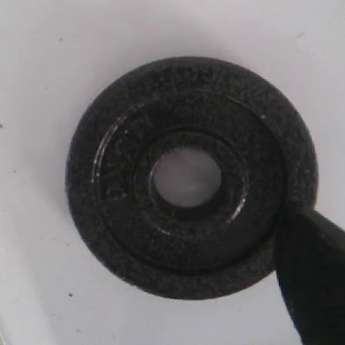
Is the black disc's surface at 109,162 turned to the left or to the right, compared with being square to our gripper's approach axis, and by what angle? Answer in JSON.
{"direction": "left", "degrees": 5}
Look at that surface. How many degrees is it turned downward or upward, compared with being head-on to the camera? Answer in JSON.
{"direction": "down", "degrees": 14}
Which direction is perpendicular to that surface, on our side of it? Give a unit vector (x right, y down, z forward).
x=0.02, y=0.26, z=-0.97
